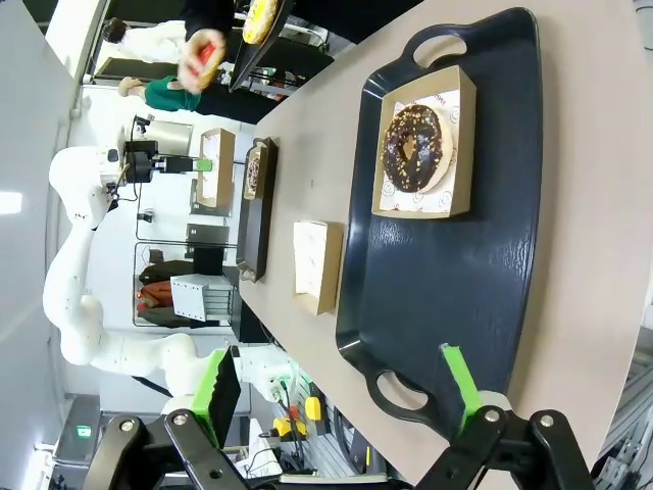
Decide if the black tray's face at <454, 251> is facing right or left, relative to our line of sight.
Left

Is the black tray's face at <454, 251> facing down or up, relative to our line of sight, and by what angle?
Up by 5°

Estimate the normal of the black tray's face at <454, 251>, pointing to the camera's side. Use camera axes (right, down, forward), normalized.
x=-0.89, y=-0.07, z=-0.44

